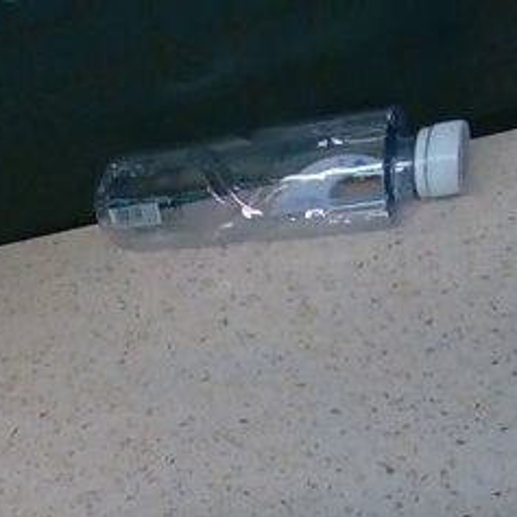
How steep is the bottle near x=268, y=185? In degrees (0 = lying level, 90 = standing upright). 2 deg
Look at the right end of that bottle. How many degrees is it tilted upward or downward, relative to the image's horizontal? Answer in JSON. {"direction": "up", "degrees": 9}
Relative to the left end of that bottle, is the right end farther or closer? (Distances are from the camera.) closer
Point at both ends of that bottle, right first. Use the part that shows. x=467, y=155 and x=96, y=211
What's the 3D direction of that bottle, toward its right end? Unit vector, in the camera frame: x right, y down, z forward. [0.96, -0.06, -0.26]
